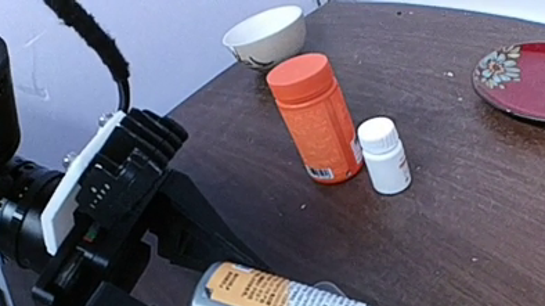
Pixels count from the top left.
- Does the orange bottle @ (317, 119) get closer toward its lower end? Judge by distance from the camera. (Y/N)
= N
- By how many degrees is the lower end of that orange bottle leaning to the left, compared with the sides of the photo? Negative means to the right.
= -22
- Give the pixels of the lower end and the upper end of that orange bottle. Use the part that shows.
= (342, 182) and (291, 57)
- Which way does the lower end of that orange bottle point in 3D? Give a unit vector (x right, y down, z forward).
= [0.38, 0.78, 0.50]
